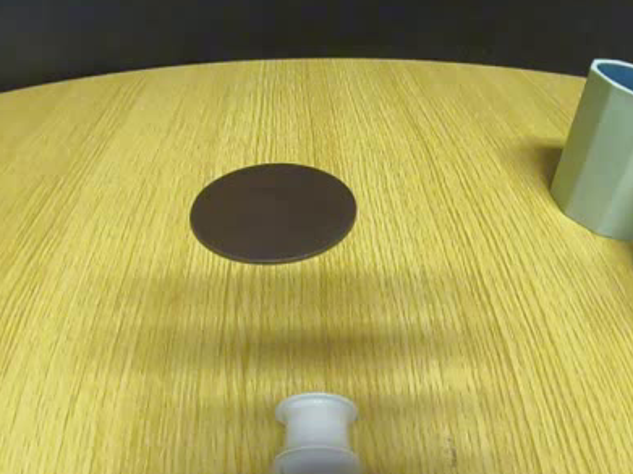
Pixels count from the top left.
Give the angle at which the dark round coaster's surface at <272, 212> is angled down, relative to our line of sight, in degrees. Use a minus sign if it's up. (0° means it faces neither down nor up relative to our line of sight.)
-48
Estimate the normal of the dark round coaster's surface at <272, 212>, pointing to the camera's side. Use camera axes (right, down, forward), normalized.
(0.00, -0.71, -0.71)
